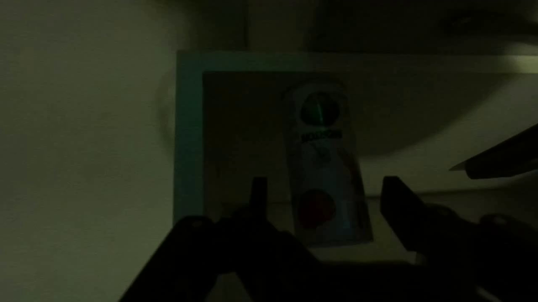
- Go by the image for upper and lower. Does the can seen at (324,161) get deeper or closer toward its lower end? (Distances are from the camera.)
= Closer.
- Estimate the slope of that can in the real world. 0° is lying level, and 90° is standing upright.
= 86 deg.
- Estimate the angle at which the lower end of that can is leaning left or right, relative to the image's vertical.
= Right by 6 deg.
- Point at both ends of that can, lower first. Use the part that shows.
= (333,245) and (315,79)
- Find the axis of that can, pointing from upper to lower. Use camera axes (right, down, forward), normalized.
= x=0.04, y=0.94, z=-0.33
